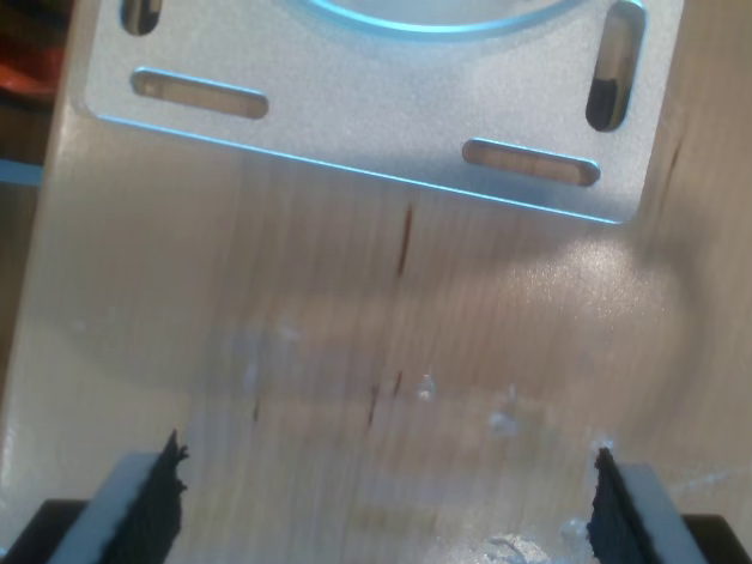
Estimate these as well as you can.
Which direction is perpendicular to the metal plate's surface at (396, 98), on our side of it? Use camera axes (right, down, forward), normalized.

[-0.01, 0.10, -0.99]

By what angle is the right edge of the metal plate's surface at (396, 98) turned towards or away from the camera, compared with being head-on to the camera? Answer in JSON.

{"direction": "away", "degrees": 1}

